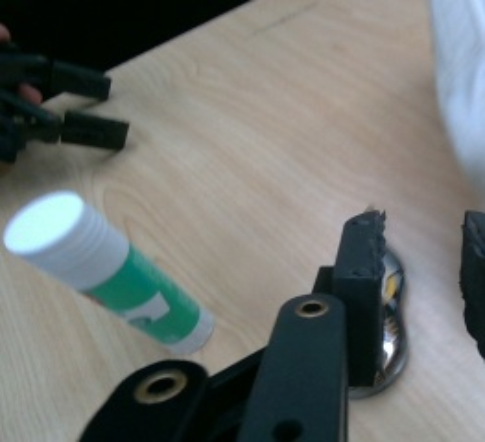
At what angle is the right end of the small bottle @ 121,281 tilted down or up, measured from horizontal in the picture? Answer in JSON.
{"direction": "down", "degrees": 35}

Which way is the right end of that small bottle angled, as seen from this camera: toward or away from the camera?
Away

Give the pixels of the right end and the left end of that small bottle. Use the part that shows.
206,341 and 20,210

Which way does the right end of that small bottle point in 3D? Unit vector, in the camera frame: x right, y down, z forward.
[0.38, 0.58, 0.72]

